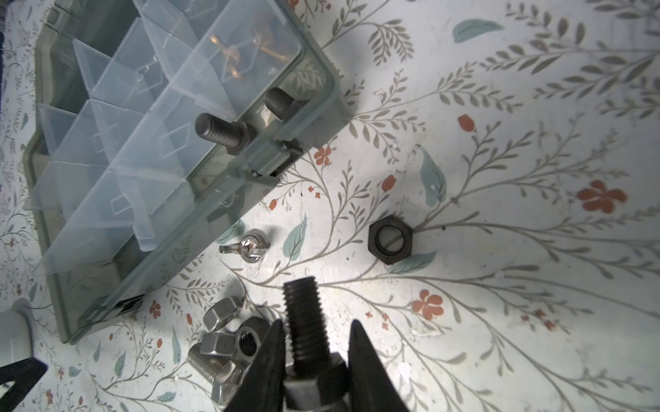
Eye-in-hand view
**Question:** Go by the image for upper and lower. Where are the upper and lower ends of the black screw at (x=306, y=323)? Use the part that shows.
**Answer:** (x=300, y=278) and (x=312, y=375)

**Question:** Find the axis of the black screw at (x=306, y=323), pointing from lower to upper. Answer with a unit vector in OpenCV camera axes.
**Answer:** (-0.20, -0.85, 0.49)

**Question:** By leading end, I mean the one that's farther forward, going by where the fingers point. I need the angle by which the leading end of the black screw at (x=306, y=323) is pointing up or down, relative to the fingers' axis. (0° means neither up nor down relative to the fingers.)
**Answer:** up by 32°

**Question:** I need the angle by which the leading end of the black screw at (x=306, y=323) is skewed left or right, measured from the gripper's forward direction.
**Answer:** left by 13°

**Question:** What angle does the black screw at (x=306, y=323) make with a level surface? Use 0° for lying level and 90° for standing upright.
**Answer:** 21°

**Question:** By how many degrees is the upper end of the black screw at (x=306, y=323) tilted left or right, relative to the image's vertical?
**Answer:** left by 7°

